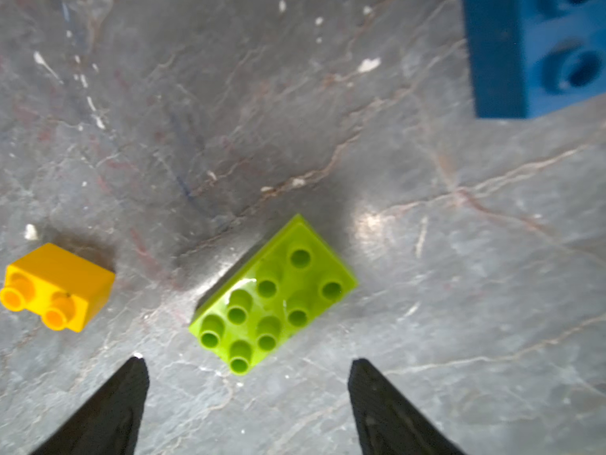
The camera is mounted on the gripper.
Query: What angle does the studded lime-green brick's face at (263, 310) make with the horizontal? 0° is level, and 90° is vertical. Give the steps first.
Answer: Normal (right, down, forward): [0.02, 0.30, -0.95]
Up: [0.08, 0.37, -0.93]
Result: 5 deg.
